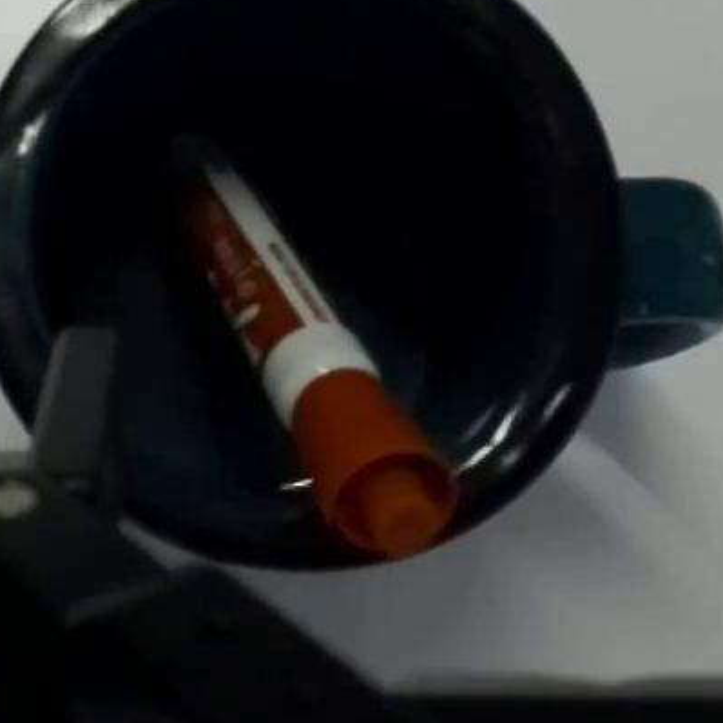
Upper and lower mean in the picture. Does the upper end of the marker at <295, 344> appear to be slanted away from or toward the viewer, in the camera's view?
Away
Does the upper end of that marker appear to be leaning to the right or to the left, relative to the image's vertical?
Left
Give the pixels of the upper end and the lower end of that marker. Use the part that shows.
<181, 142> and <414, 554>
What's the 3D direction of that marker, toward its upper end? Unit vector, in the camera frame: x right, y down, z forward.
x=-0.35, y=-0.56, z=0.75
